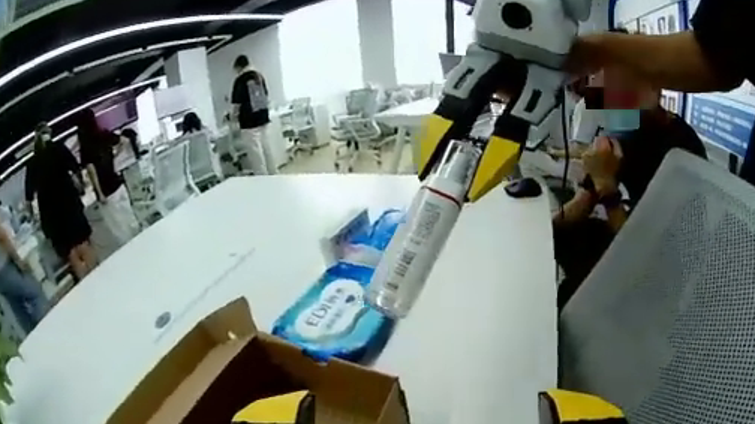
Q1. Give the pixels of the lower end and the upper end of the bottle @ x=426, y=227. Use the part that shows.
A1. x=382, y=312 and x=471, y=144

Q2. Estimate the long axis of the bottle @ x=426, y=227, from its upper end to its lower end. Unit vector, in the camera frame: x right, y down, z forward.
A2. [-0.48, 0.86, -0.18]

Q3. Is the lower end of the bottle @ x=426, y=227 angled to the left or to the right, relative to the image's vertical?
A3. to the left

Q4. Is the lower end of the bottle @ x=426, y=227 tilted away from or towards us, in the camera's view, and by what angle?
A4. towards us by 13 degrees

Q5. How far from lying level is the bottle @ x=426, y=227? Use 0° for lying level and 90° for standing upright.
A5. 41 degrees

